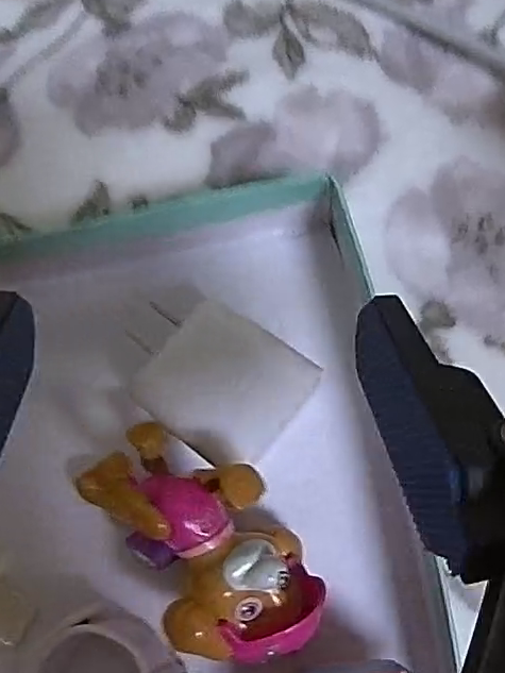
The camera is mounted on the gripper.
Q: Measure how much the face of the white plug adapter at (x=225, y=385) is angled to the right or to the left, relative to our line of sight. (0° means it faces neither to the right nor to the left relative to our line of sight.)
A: 6° left
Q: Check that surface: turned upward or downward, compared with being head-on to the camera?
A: up
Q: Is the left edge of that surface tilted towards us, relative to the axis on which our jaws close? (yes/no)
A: no
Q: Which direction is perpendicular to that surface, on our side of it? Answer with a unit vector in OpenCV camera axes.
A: [-0.06, -0.27, -0.96]
